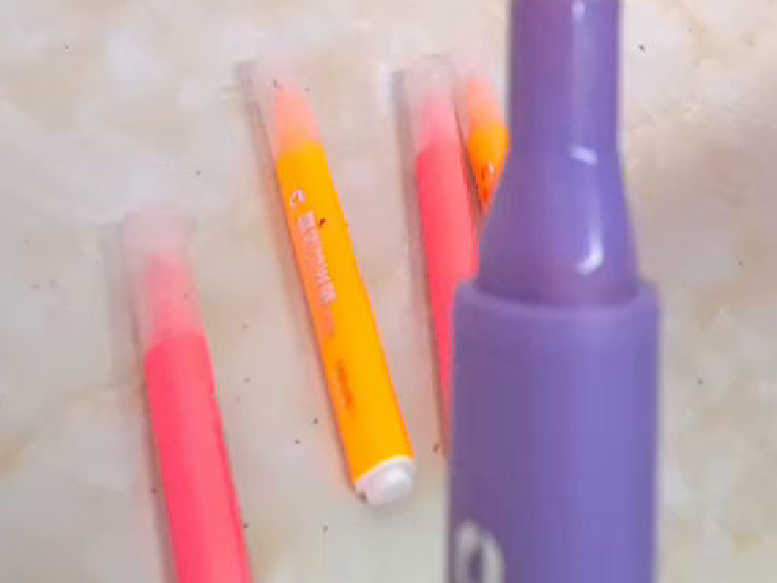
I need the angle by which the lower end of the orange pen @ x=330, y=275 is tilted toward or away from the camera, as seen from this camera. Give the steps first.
Ends: lower x=391, y=502; upper x=271, y=58
Axis, upper to lower (right, down, forward): [0.28, 0.83, -0.48]
Result: Toward the camera by 32 degrees.
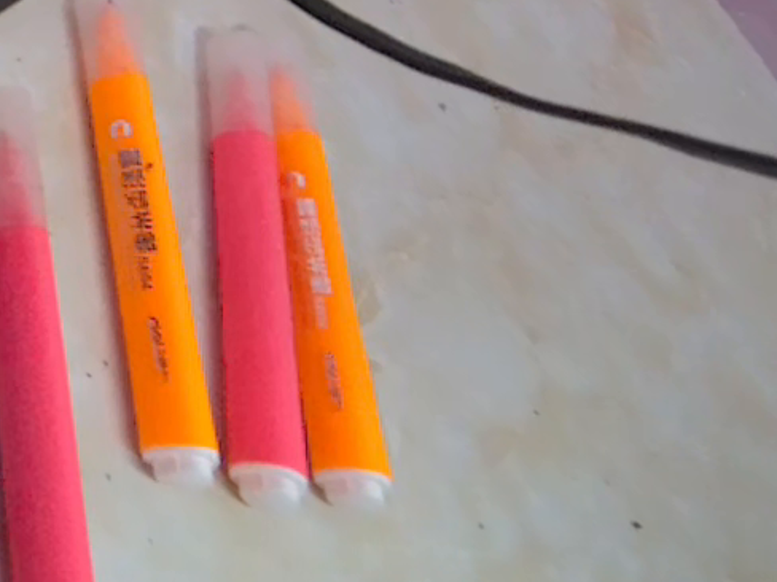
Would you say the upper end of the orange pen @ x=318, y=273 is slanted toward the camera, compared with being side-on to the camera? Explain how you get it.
Ends: upper x=285, y=63; lower x=355, y=505
Axis, lower to upper (right, down, forward): [-0.09, -0.87, 0.48]
Result: No.
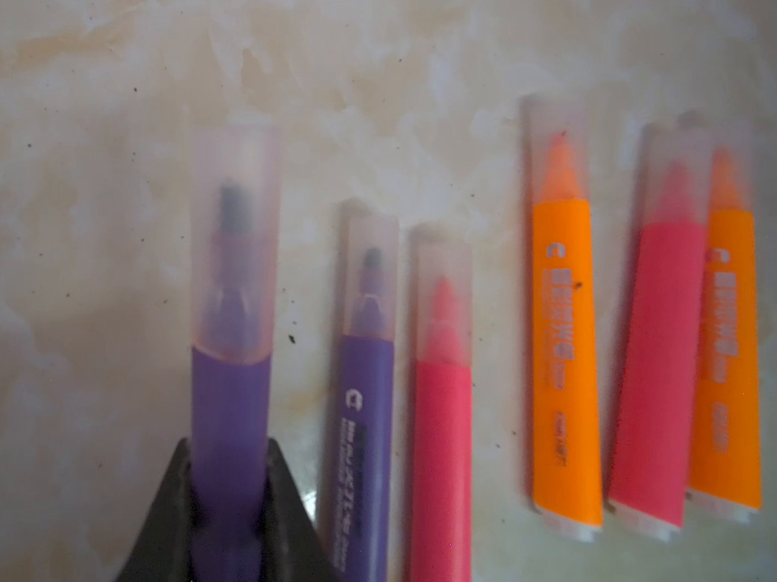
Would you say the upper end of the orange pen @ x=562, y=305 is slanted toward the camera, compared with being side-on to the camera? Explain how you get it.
Ends: upper x=554, y=97; lower x=571, y=537
Axis, lower to upper (right, down, forward): [0.07, -0.99, 0.15]
Result: No.
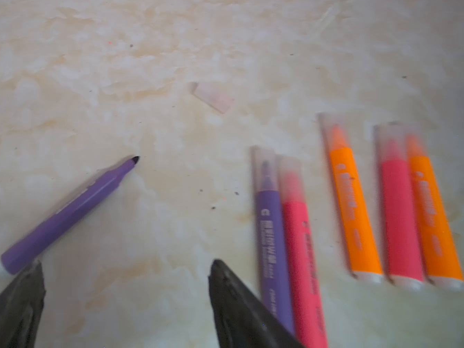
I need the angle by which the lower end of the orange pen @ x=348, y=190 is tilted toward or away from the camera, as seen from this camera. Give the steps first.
Ends: lower x=372, y=282; upper x=328, y=112
Axis, upper to lower (right, down, forward): [-0.01, 0.91, -0.42]
Result: Toward the camera by 23 degrees.
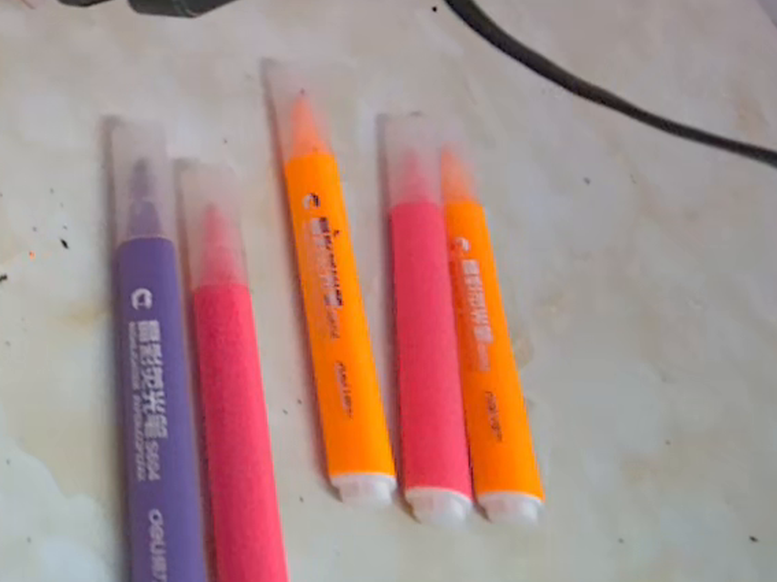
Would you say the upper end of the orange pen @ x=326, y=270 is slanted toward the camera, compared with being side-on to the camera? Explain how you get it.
Ends: upper x=288, y=60; lower x=367, y=504
Axis, lower to upper (right, down, forward): [-0.13, -0.89, 0.43]
Result: No.
